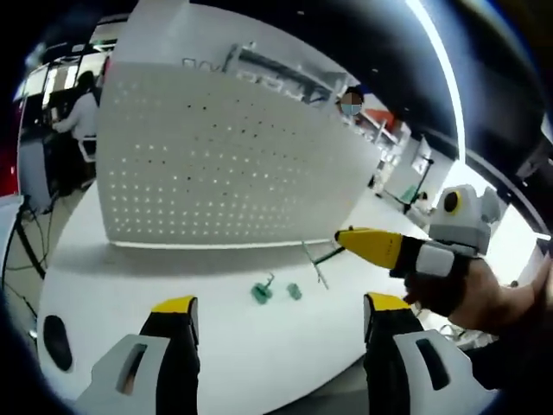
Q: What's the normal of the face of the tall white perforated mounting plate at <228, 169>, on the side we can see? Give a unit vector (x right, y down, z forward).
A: (0.42, 0.56, -0.71)
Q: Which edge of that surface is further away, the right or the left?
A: right
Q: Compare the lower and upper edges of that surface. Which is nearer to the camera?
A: upper
